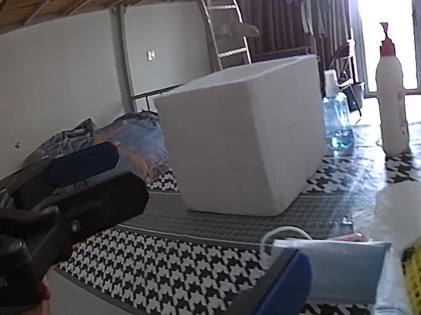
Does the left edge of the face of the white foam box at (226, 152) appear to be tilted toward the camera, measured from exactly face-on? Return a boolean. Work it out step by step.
Normal (right, down, forward): x=-0.61, y=0.40, z=-0.68
Result: false
